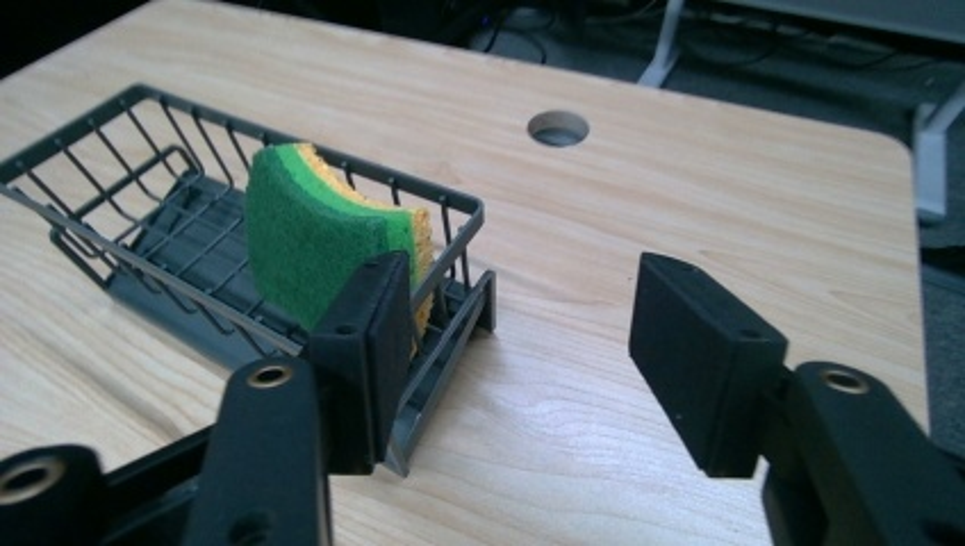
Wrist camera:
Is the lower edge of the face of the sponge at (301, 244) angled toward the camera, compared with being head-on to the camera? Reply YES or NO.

NO

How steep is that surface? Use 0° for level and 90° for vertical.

58°

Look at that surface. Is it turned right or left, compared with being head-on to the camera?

Left

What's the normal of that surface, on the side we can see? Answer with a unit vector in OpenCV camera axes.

[-0.60, 0.18, -0.78]

